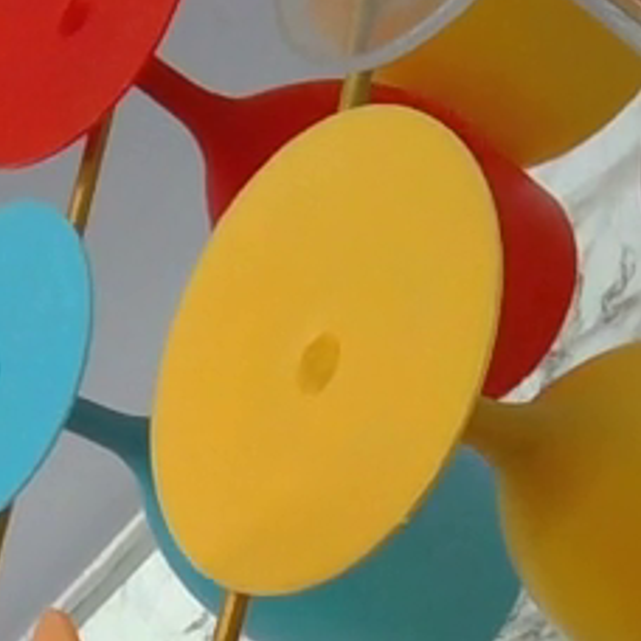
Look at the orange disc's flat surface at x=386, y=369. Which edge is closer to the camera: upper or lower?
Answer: lower
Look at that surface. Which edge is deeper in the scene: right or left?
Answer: left
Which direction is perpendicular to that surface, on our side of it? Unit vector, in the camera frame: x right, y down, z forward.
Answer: (-0.65, -0.32, -0.68)
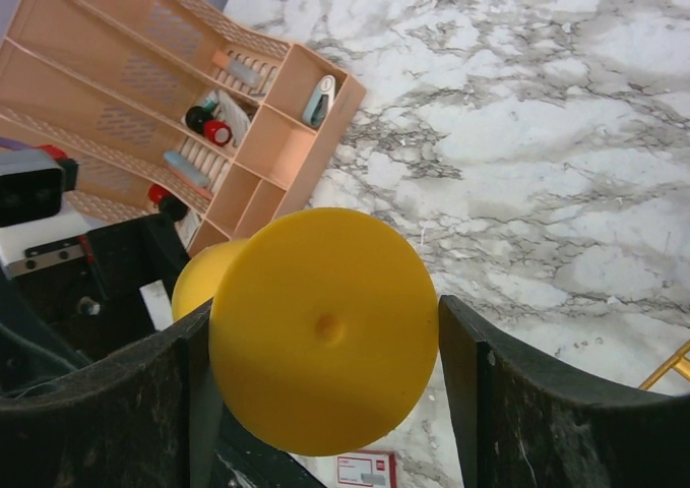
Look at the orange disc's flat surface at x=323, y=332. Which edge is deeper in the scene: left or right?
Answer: right
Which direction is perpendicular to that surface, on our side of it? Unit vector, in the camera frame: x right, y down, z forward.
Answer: (0.23, -0.08, -0.97)
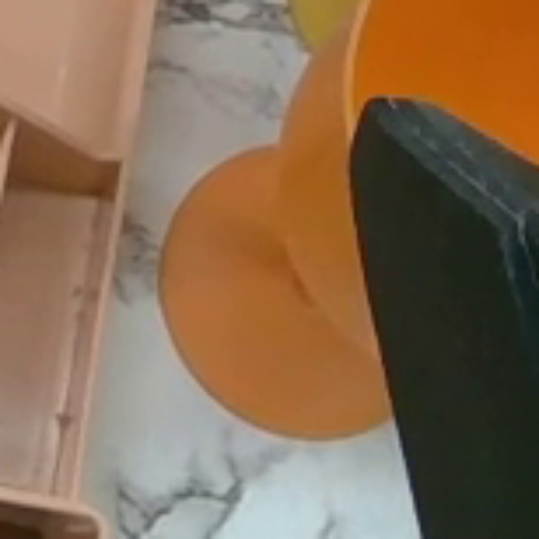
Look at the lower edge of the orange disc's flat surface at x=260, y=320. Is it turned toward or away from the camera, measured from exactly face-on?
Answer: toward
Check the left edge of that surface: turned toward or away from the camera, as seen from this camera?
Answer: toward
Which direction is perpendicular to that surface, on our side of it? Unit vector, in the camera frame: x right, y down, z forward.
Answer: (0.26, -0.17, -0.95)
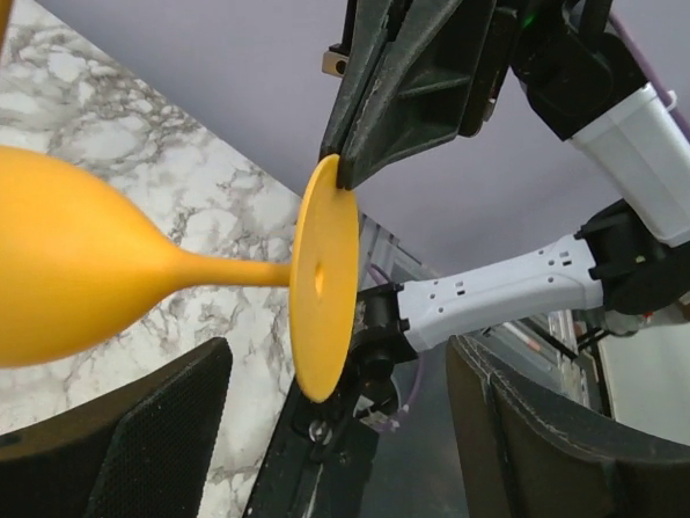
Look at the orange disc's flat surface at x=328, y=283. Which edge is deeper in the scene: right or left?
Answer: right
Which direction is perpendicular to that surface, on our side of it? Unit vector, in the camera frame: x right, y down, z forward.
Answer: (0.96, 0.04, -0.26)
